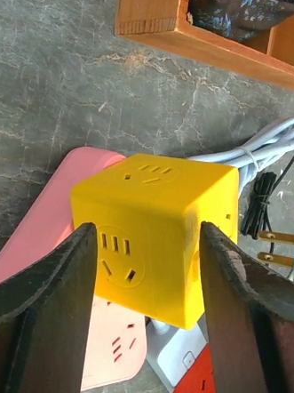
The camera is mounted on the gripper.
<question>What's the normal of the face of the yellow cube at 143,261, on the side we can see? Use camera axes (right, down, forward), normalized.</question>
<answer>x=-0.53, y=0.32, z=-0.78</answer>
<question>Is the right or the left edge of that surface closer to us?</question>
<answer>Right.</answer>
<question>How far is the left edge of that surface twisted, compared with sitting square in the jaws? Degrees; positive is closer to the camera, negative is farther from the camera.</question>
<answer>-32</answer>
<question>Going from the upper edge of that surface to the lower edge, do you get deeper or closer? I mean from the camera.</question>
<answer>Deeper.</answer>
